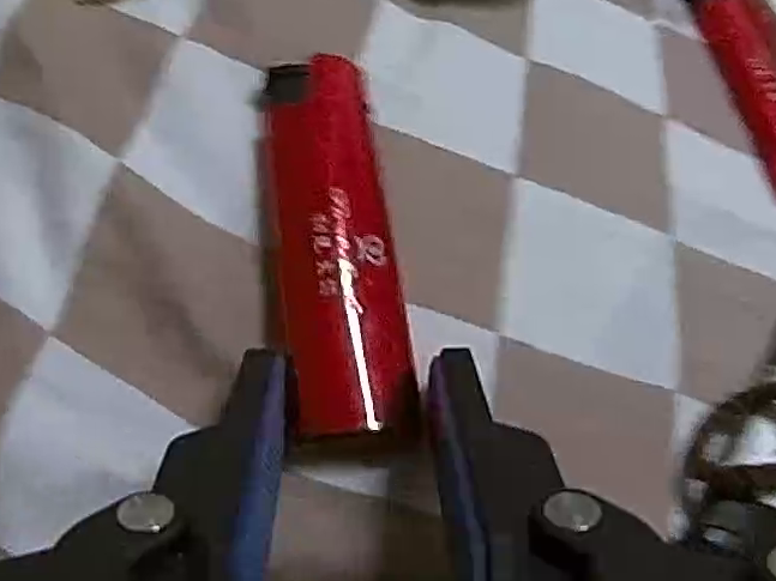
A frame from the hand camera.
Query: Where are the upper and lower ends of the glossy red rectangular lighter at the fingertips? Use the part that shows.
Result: x=307, y=57 and x=359, y=436
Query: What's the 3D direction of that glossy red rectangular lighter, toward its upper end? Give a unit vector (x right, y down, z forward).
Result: x=-0.16, y=-0.88, z=0.45
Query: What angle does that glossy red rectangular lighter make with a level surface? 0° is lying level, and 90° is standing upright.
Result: 5°.
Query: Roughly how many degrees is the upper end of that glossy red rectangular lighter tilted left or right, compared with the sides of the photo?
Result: 8° left.
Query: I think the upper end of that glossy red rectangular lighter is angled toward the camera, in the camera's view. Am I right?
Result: Nope.
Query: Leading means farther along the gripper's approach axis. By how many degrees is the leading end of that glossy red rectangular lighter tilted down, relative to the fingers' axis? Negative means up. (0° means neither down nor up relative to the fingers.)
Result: -39
